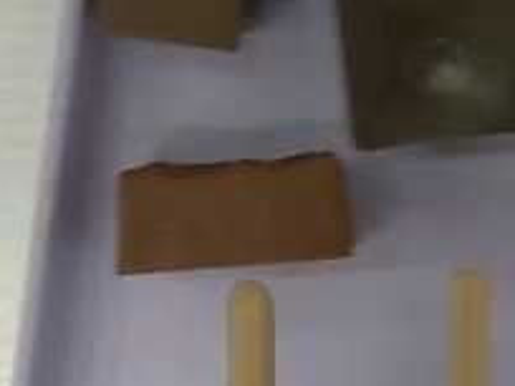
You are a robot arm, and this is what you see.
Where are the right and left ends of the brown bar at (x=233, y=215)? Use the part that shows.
(x=352, y=210) and (x=112, y=221)
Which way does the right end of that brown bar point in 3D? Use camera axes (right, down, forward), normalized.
[0.99, -0.06, -0.09]
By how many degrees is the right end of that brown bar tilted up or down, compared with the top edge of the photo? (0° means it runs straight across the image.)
3 deg up
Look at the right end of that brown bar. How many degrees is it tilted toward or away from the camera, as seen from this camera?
7 deg toward
